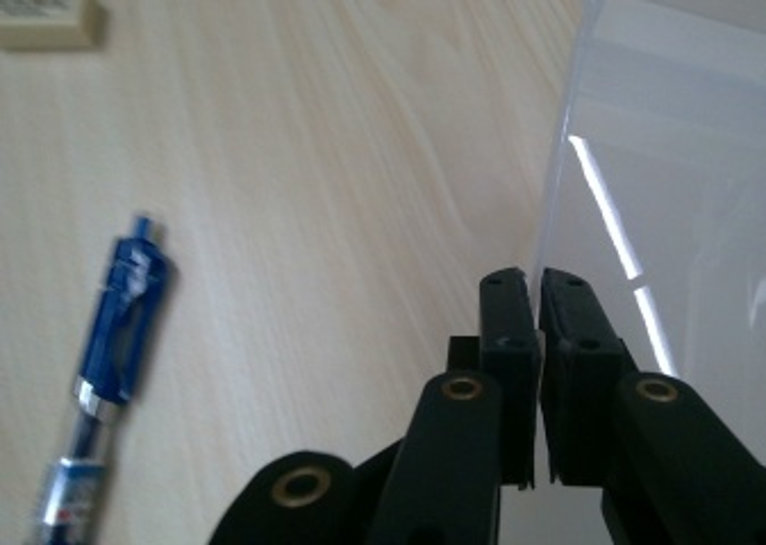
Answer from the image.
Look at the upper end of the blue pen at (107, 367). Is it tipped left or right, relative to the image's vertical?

Right

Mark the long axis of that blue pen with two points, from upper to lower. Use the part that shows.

(150, 220) and (54, 544)

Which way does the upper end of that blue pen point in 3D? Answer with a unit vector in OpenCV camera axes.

[0.09, -0.93, 0.34]

